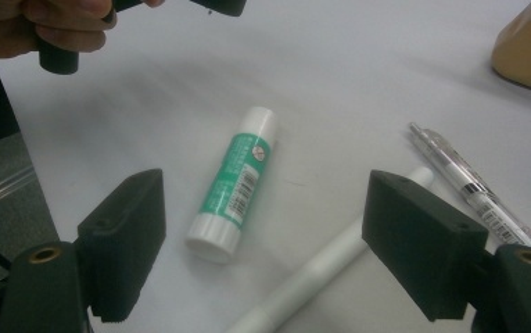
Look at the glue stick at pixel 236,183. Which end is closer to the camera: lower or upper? Lower.
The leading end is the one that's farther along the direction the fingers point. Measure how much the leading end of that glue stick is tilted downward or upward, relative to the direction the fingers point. 36 deg up.
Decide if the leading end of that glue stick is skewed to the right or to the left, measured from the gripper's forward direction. Right.
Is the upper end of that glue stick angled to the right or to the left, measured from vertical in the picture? Right.
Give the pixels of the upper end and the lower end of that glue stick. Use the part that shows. 268,108 and 203,258
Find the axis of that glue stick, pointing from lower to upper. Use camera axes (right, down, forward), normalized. x=0.29, y=-0.76, z=0.58
